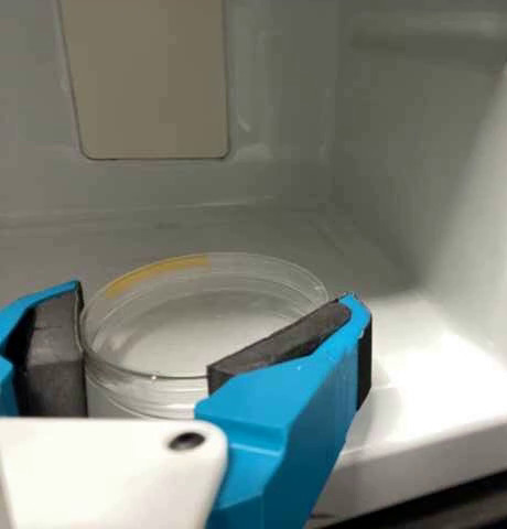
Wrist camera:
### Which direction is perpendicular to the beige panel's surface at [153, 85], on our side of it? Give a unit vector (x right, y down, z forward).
(0.16, 0.43, -0.89)

